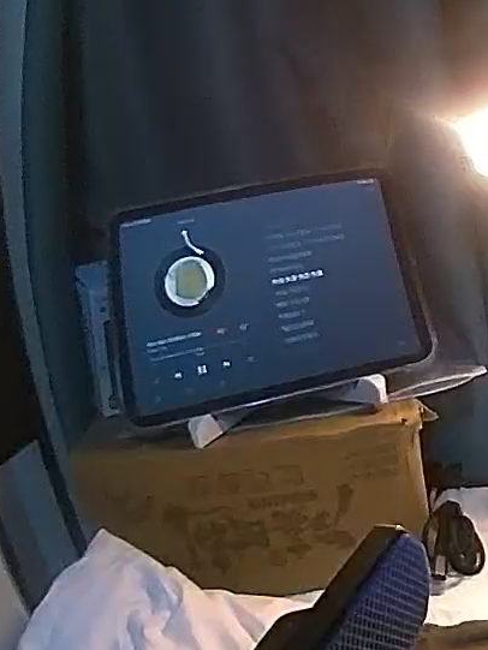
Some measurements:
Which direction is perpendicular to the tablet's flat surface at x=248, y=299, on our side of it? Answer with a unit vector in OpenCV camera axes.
x=-0.11, y=-0.40, z=-0.91
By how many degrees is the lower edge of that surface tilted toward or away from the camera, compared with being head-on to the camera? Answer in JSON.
{"direction": "toward", "degrees": 26}
